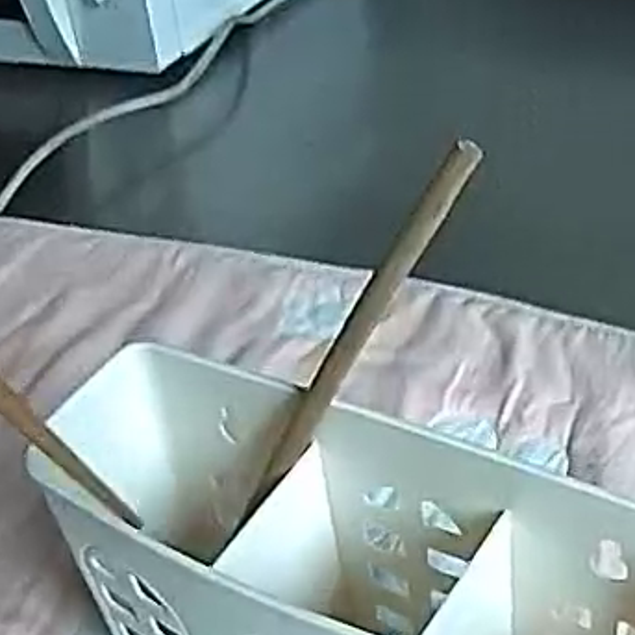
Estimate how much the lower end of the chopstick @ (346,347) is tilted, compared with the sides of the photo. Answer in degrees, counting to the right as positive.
-31
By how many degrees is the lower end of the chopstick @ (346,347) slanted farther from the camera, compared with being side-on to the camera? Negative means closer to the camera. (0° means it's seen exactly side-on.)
32
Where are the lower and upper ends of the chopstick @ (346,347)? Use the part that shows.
(224,556) and (474,143)
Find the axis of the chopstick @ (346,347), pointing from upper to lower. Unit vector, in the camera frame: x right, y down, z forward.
(-0.43, 0.75, 0.50)
